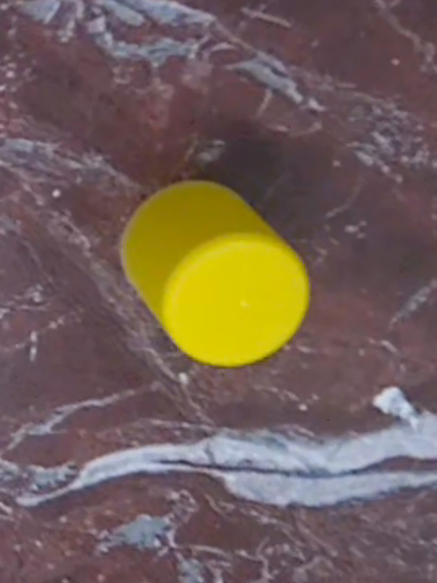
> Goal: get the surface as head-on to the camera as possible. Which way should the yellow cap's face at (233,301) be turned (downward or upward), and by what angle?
turn it 26 degrees up
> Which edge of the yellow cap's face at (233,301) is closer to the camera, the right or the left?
left
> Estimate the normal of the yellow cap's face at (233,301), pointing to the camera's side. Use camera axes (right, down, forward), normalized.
x=0.32, y=0.41, z=-0.85
